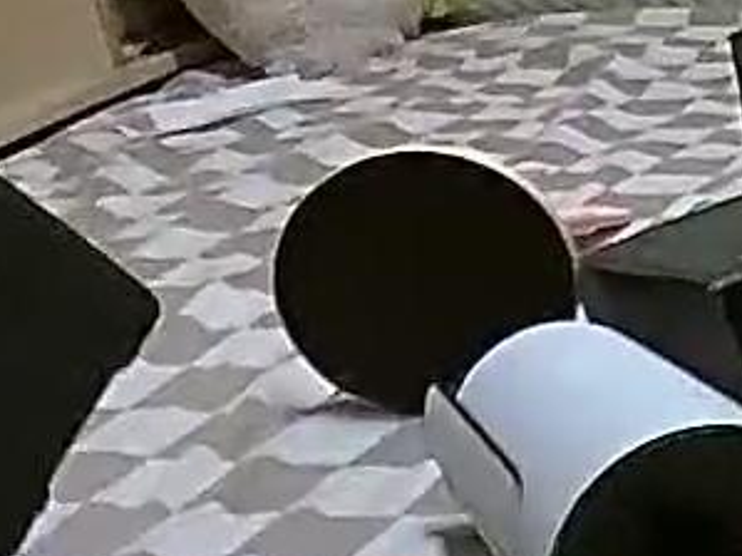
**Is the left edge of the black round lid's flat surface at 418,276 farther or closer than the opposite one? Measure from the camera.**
farther

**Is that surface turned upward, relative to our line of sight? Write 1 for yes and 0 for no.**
0

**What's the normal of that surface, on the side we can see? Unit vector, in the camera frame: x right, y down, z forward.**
x=-0.26, y=0.24, z=-0.94

